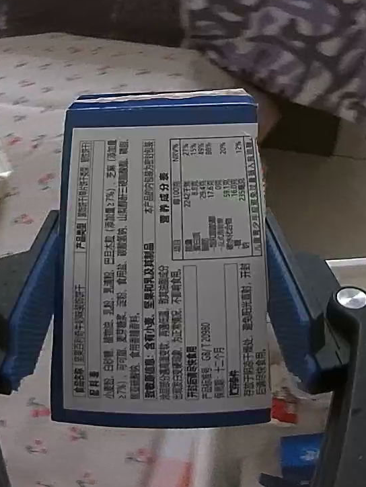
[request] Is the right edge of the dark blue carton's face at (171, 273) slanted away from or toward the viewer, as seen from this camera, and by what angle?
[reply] Toward by 2 degrees
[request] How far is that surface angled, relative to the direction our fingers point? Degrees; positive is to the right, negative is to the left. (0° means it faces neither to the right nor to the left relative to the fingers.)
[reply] -5
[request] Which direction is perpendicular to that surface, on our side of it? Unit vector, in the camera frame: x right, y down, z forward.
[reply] x=-0.01, y=-0.13, z=-0.99
